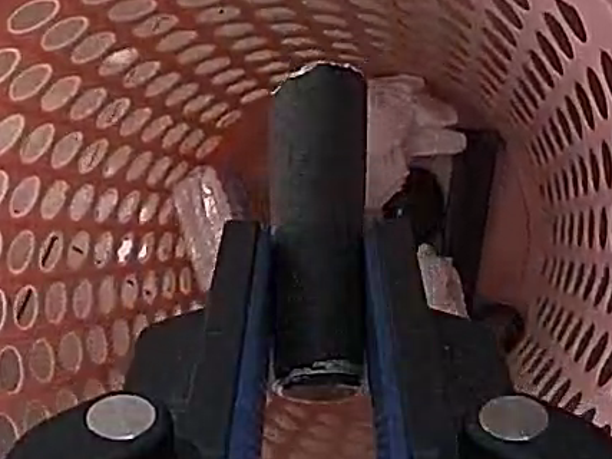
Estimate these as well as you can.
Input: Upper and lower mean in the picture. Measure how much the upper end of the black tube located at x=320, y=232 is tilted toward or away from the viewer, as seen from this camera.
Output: away from the viewer by 34°
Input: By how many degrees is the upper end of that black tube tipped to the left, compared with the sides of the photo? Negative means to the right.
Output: 0
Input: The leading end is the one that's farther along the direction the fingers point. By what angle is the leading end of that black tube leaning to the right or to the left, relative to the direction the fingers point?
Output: to the right by 1°
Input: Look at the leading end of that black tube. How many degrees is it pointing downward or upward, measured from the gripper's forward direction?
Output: upward by 29°
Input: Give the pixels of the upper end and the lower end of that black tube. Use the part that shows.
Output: x=321, y=63 and x=318, y=399
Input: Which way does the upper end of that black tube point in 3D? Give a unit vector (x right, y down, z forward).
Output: x=0.02, y=-0.84, z=0.54
